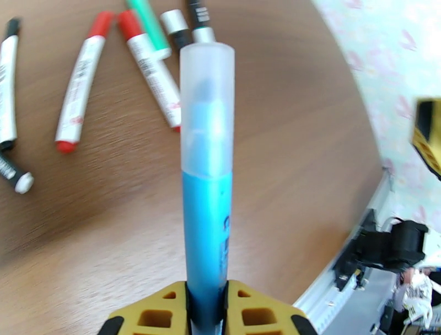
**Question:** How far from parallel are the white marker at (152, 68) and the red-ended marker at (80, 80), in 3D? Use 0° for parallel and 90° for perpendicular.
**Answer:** 35 degrees

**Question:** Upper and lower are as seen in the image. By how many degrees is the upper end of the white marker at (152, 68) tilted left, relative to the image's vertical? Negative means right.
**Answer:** 28

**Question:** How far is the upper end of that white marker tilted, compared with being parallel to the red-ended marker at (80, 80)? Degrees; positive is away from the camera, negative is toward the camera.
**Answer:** -11

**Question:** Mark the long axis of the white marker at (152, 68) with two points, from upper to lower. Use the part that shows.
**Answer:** (122, 12) and (184, 128)

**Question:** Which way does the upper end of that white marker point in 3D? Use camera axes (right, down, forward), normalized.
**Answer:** [-0.46, -0.88, -0.15]

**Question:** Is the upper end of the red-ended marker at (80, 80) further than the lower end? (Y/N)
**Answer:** Y

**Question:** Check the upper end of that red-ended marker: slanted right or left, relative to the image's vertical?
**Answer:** right

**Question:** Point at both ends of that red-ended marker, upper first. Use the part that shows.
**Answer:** (106, 11) and (65, 153)

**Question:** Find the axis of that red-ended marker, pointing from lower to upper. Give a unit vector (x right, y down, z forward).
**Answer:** [0.04, -0.99, 0.16]

